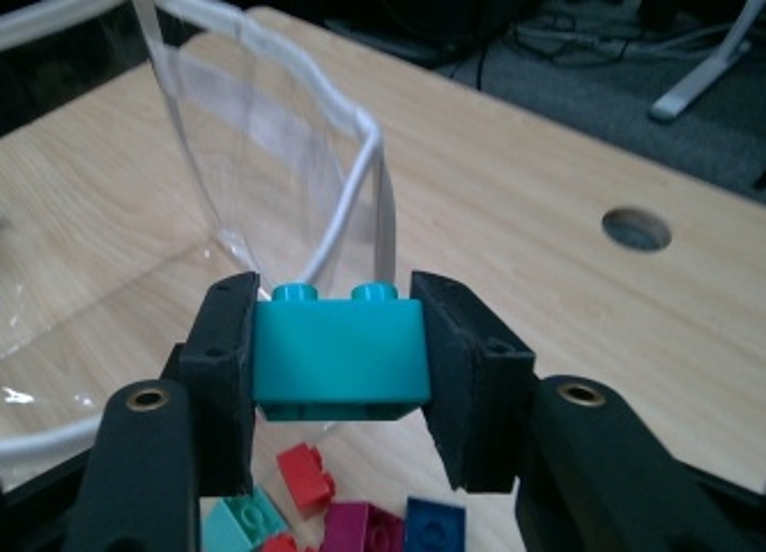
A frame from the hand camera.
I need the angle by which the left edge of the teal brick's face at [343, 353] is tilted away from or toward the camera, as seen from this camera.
toward the camera by 7°
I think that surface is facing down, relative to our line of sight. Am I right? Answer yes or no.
no
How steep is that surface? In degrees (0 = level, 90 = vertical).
16°
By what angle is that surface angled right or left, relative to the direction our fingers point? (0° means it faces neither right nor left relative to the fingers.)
right by 1°
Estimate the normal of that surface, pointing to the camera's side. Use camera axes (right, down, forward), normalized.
(0.19, -0.39, -0.90)
